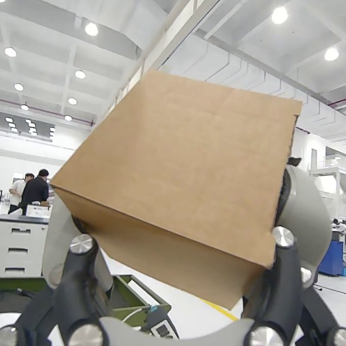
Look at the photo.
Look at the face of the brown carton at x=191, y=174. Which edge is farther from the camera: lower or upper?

Upper

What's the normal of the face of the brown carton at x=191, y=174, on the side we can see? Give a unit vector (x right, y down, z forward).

[-0.04, -0.59, -0.81]

